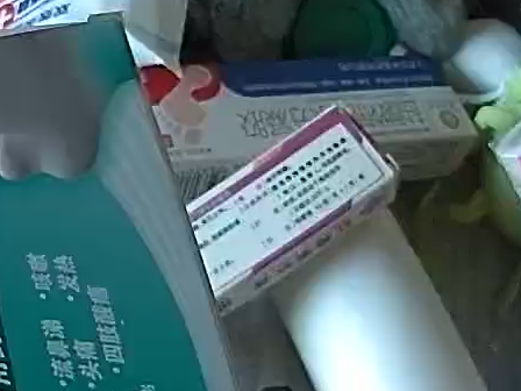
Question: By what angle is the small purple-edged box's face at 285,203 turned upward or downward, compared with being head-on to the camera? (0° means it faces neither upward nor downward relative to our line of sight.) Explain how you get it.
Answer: Normal (right, down, forward): [-0.14, -0.40, -0.90]
Result: Upward by 23 degrees.

